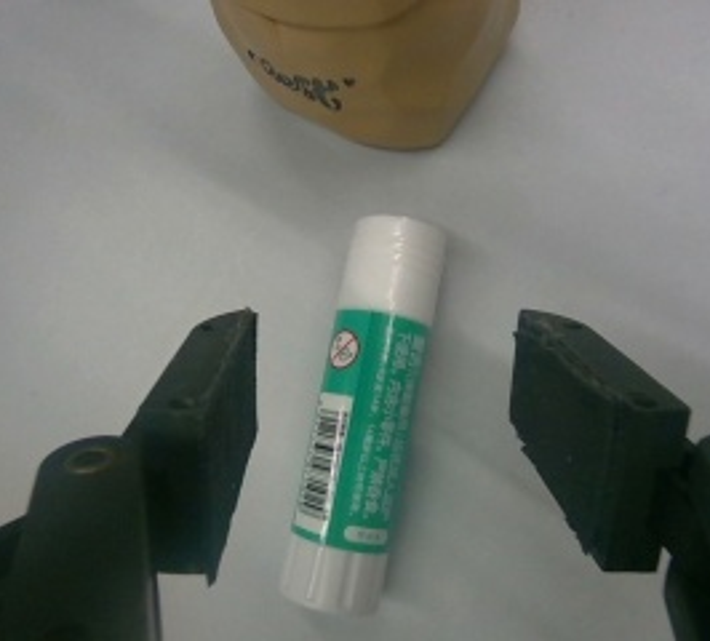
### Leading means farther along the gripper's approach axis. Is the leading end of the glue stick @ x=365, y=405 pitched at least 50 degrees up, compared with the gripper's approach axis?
yes

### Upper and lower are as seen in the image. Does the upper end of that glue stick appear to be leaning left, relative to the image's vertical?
no

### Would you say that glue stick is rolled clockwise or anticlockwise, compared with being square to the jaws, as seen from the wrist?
clockwise

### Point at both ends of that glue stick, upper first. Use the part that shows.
x=403, y=216 and x=324, y=611

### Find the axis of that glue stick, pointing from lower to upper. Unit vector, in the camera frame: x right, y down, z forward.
x=0.20, y=-0.96, z=0.22

